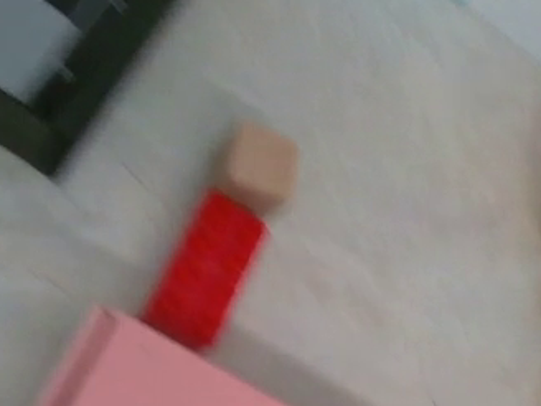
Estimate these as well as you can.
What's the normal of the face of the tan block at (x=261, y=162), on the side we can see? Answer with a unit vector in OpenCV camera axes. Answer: (0.42, -0.38, -0.82)
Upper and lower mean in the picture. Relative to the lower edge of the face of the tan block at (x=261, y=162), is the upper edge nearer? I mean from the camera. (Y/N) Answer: N
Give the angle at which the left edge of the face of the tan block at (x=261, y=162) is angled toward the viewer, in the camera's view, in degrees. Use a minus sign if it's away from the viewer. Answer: 27
